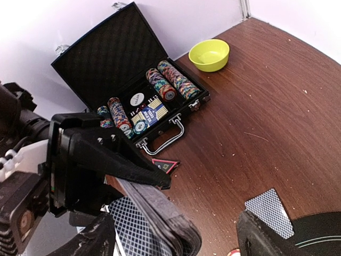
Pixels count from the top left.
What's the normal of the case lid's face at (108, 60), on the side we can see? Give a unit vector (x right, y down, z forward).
x=0.34, y=0.49, z=-0.80
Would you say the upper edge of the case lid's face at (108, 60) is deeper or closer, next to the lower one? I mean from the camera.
closer
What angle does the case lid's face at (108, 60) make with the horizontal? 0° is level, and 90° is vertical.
75°
